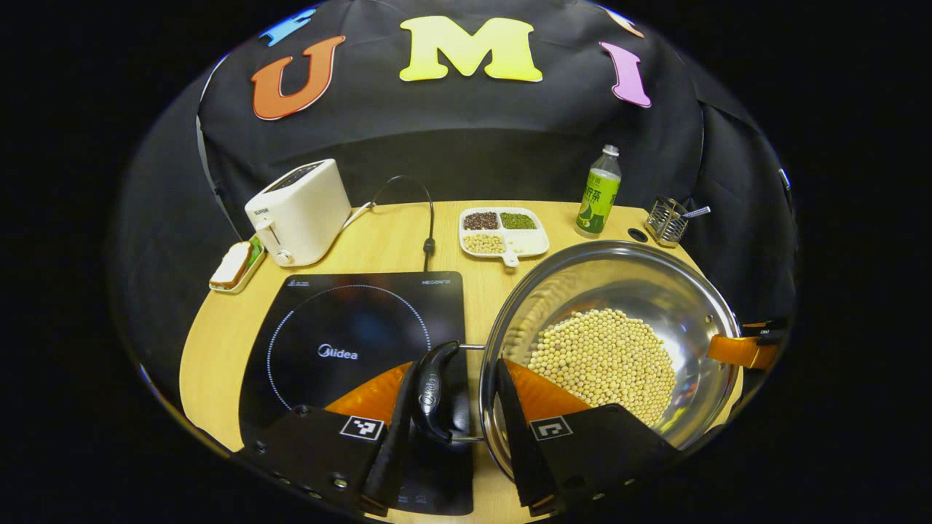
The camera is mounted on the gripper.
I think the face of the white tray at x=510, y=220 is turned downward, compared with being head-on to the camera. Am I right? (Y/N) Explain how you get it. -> Normal (right, down, forward): [-0.04, -0.70, -0.71]
Result: N
